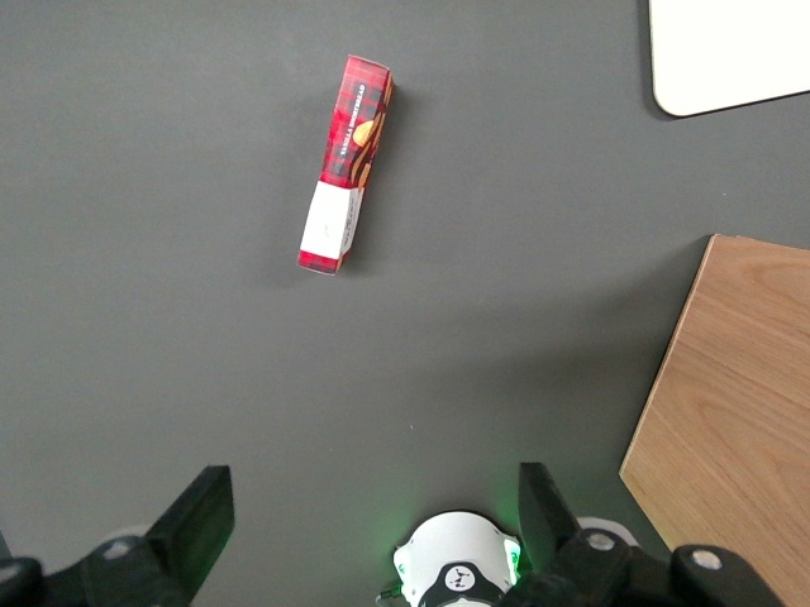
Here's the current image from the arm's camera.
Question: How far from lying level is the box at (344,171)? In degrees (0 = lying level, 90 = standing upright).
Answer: 0°

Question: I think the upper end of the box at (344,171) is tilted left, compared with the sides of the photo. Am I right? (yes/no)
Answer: No

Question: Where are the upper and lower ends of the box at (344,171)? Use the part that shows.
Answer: (370,62) and (320,272)

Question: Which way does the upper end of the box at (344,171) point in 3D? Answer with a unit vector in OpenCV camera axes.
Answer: [0.27, -0.93, -0.26]

